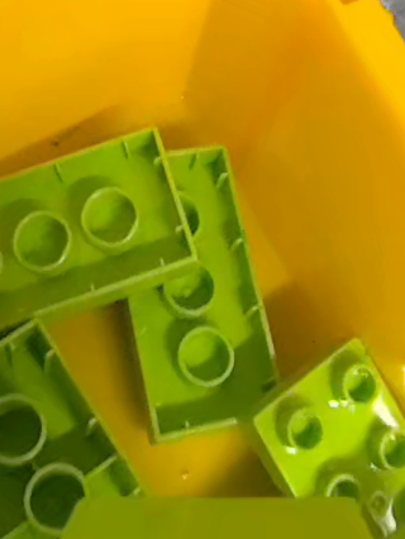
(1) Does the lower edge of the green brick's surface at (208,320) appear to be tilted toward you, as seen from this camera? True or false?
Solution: true
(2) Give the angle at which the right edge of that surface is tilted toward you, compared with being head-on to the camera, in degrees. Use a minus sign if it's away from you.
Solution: -11
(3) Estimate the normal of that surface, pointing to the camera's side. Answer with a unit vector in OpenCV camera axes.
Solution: [0.19, -0.29, -0.94]
